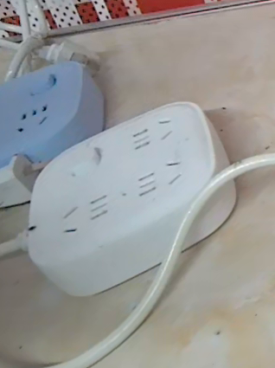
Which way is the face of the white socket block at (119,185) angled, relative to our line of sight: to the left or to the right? To the left
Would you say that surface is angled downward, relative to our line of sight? No
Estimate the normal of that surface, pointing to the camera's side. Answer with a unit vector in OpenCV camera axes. x=-0.49, y=-0.68, z=-0.55
